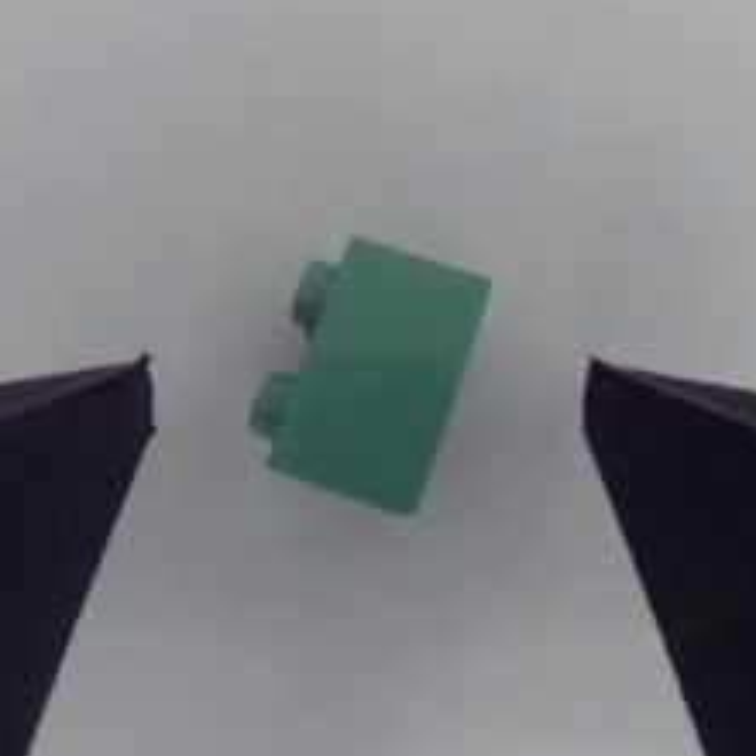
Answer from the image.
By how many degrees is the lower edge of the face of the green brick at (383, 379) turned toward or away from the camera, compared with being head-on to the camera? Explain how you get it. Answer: Normal (right, down, forward): [0.01, -0.02, -1.00]
Result: toward the camera by 1 degree
